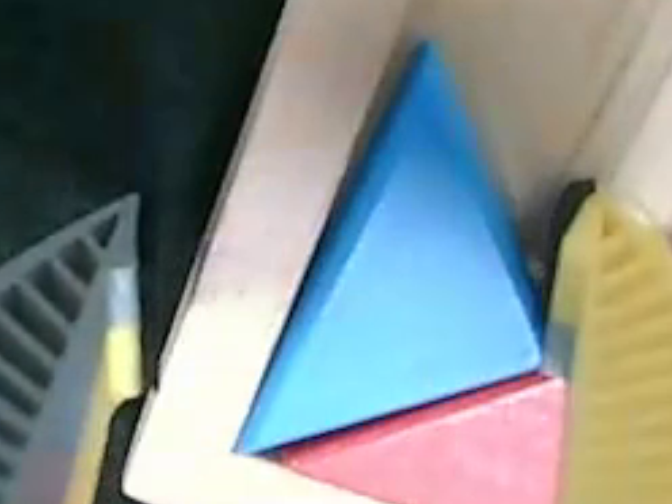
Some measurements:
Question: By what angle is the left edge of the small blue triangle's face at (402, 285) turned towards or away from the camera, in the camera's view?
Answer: 3° towards the camera

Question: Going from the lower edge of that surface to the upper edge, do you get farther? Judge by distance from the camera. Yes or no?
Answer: no

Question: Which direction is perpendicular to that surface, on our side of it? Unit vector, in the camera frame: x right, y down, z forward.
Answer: [0.01, 0.54, -0.84]

